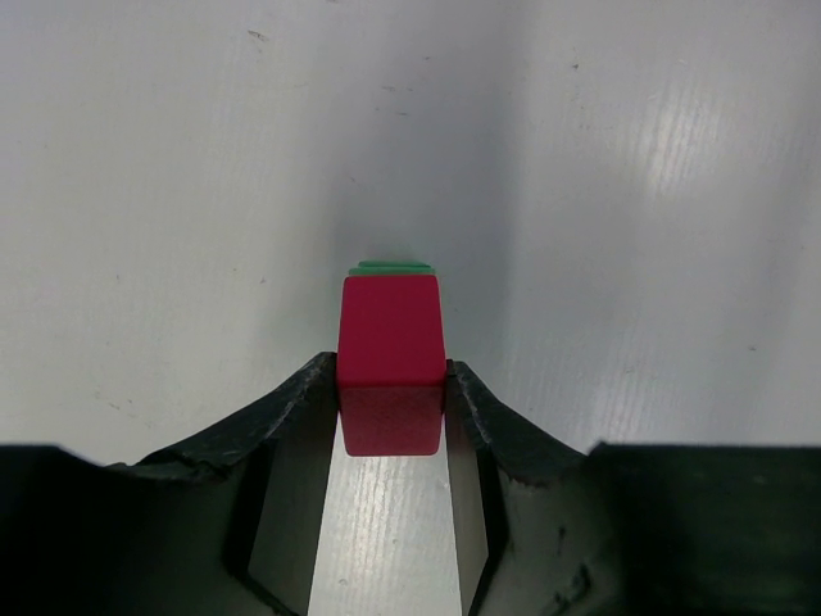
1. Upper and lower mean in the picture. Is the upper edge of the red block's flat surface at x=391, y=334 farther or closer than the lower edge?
farther
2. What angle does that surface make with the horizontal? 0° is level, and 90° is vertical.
45 degrees
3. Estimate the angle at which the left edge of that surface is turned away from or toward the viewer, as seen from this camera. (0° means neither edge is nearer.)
0 degrees
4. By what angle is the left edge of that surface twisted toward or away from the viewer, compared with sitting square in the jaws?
2 degrees toward the viewer
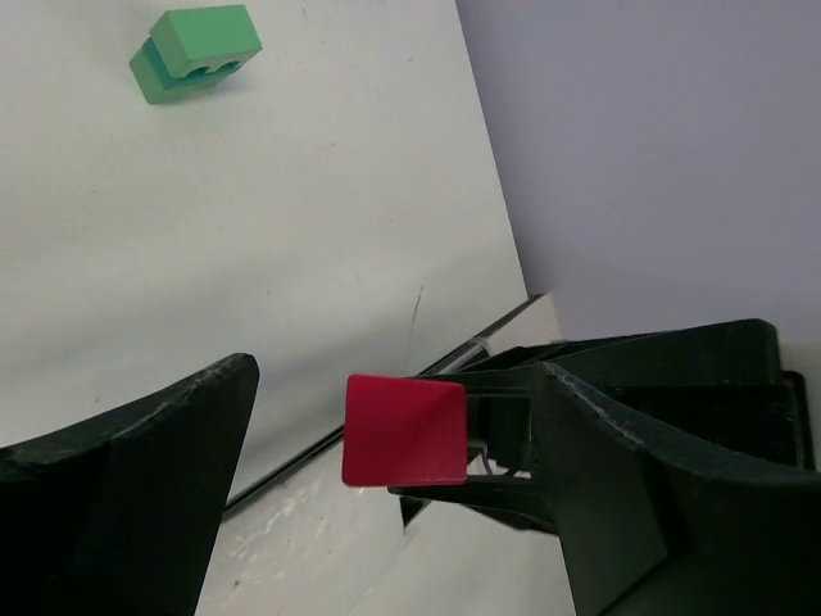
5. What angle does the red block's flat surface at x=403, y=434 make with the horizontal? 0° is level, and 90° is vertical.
14 degrees
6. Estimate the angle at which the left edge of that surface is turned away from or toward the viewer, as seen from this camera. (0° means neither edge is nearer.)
34 degrees toward the viewer
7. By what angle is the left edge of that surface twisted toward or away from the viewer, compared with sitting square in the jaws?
35 degrees toward the viewer
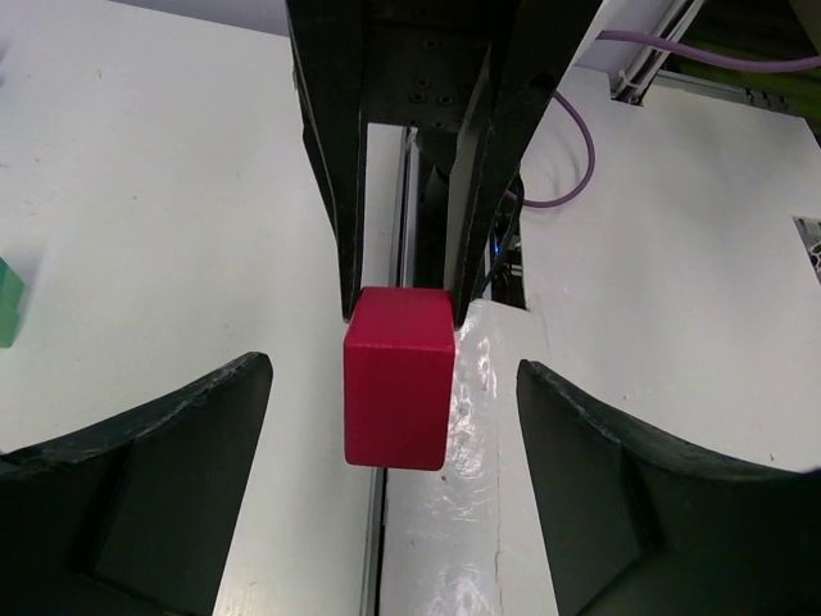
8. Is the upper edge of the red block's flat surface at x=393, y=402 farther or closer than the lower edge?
closer
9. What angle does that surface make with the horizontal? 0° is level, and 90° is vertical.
53 degrees
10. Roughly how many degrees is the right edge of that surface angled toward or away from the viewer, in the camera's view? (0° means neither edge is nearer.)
4 degrees toward the viewer
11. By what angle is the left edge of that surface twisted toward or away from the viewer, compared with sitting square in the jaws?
1 degree away from the viewer
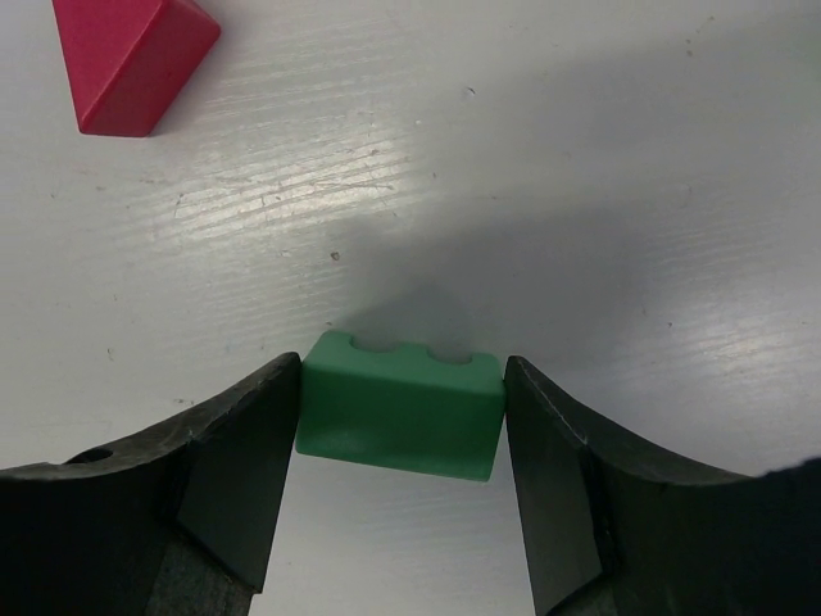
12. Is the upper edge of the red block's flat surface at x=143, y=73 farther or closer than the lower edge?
closer
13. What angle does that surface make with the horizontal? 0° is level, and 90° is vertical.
88 degrees
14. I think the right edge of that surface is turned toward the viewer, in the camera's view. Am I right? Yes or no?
no
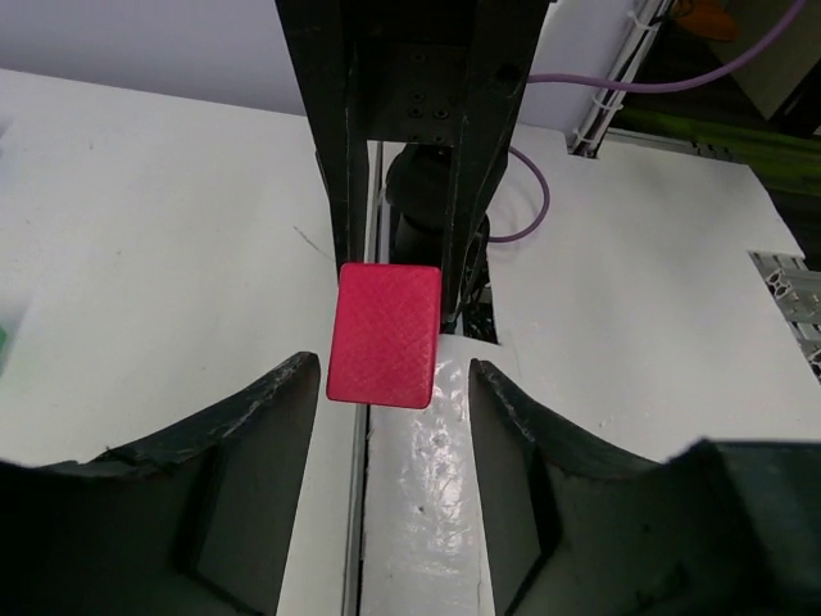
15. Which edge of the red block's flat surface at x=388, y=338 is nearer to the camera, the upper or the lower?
the lower edge
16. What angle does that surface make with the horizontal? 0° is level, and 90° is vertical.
22 degrees
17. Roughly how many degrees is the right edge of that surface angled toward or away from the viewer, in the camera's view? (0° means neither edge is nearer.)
6 degrees toward the viewer
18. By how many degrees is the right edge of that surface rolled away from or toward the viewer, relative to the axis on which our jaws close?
3 degrees toward the viewer
